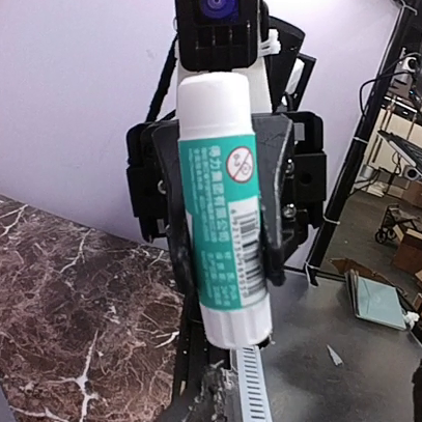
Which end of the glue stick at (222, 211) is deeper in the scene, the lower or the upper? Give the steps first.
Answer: Ends: upper (213, 72); lower (241, 348)
Axis, lower to upper (right, down, forward): (-0.10, -0.98, -0.20)
Result: The lower end
